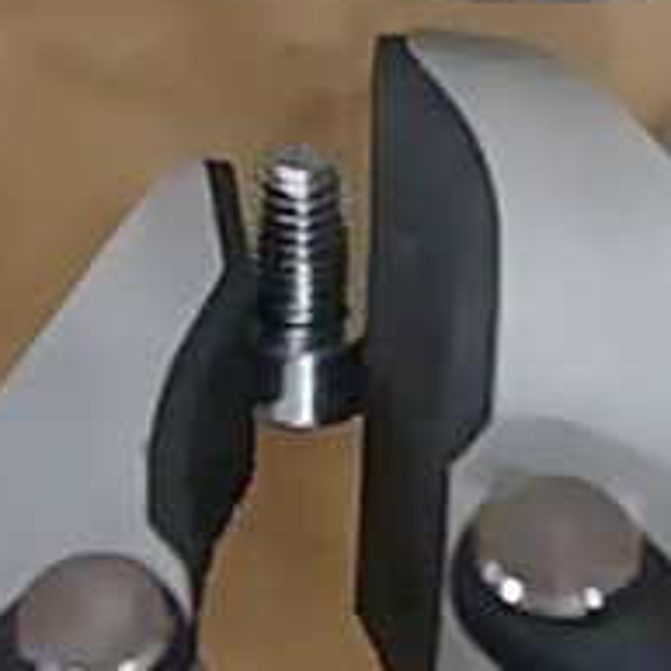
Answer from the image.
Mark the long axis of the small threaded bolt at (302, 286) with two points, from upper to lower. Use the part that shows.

(294, 143) and (310, 432)

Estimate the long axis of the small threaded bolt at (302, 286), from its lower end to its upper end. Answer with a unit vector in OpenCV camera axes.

[-0.06, -1.00, 0.07]

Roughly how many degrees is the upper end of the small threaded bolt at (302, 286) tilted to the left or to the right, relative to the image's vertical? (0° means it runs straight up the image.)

to the left by 3 degrees

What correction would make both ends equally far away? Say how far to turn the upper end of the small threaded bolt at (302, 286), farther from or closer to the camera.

turn it closer to the camera by 6 degrees

